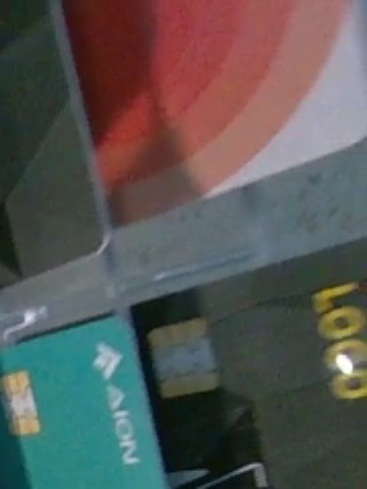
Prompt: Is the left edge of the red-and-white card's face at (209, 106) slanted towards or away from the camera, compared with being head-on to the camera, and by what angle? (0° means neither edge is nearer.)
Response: away by 19°

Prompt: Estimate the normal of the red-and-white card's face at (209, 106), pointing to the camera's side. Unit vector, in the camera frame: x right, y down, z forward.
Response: [-0.33, -0.04, -0.94]

